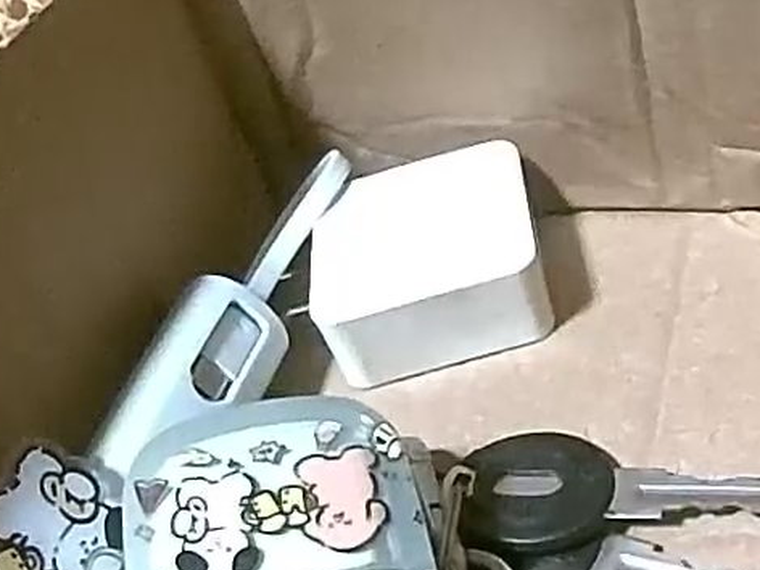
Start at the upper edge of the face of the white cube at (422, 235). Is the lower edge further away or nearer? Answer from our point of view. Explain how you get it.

Normal (right, down, forward): x=-0.32, y=-0.64, z=-0.70
Result: Nearer

